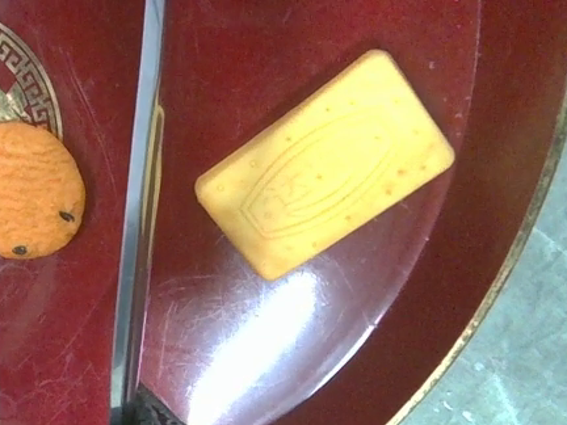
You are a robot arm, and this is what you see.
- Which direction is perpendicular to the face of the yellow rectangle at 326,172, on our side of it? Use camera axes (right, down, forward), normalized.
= [0.11, 0.23, -0.97]
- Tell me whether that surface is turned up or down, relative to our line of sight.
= Down
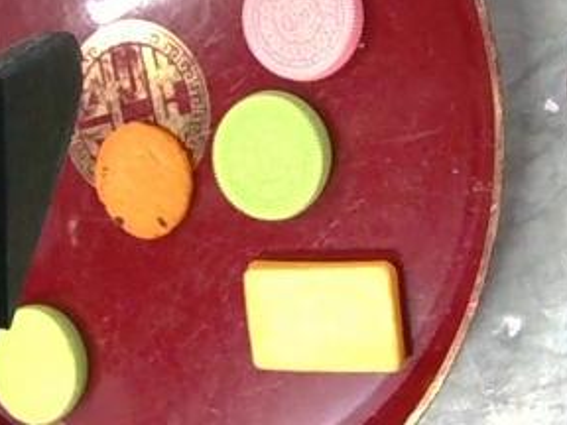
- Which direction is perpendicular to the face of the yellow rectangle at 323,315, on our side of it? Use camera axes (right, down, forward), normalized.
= [-0.43, 0.21, -0.88]
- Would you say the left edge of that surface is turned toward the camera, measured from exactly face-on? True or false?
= False
